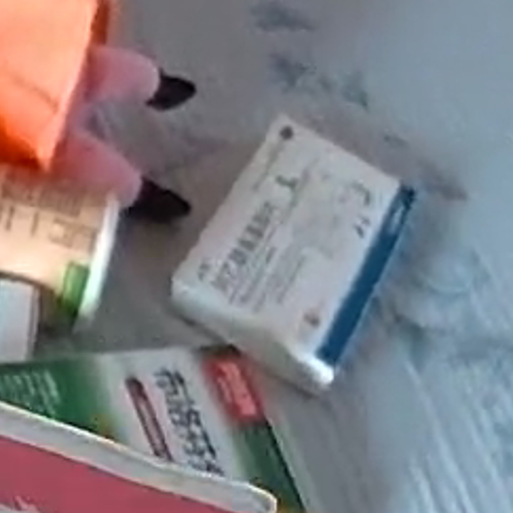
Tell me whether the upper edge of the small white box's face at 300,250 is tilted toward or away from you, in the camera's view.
Away
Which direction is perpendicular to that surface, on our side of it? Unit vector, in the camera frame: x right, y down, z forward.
(0.32, -0.66, -0.67)
